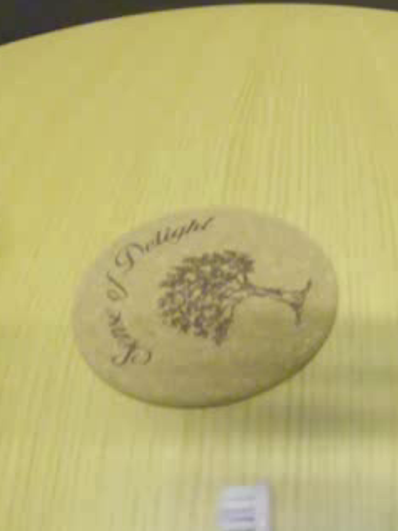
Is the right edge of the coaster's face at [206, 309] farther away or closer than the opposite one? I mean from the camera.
Closer
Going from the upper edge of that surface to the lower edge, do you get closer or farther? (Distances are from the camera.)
Closer
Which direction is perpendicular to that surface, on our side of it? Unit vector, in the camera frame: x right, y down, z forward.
x=-0.13, y=-0.65, z=-0.75
